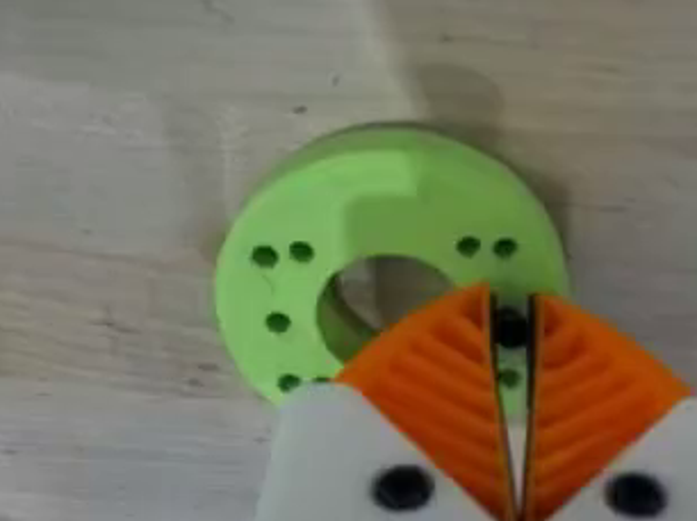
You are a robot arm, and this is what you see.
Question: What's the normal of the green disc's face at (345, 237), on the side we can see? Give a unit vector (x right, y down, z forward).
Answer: x=-0.16, y=0.49, z=-0.86

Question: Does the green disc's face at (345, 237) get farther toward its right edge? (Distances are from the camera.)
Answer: No

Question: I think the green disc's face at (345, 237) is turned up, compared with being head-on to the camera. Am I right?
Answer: No

